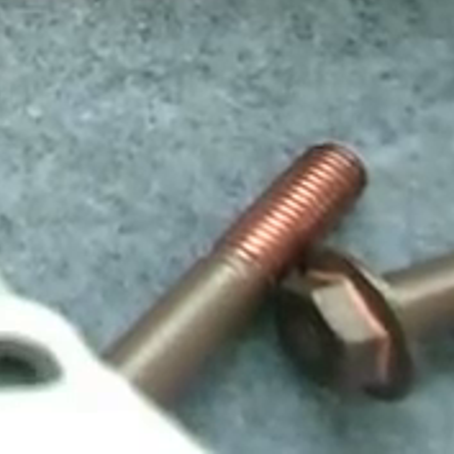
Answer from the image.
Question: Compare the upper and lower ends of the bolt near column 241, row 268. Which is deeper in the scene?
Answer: The upper end

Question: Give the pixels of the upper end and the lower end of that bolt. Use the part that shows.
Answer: column 348, row 148 and column 135, row 385

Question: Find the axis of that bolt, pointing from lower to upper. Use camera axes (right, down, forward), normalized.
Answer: [0.59, -0.66, 0.47]

